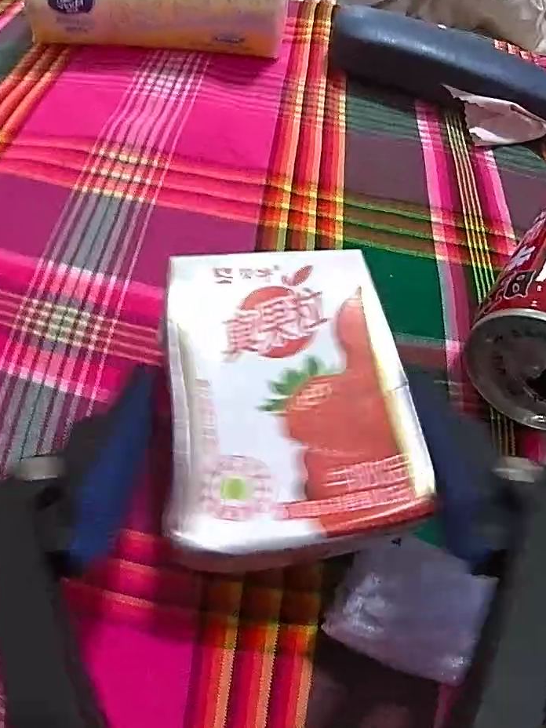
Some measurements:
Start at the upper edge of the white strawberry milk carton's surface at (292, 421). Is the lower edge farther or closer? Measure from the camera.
closer
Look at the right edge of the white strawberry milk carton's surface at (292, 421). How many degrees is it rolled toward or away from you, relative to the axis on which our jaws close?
1° away
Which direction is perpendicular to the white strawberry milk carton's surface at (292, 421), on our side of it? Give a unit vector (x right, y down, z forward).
[0.03, -0.47, -0.88]
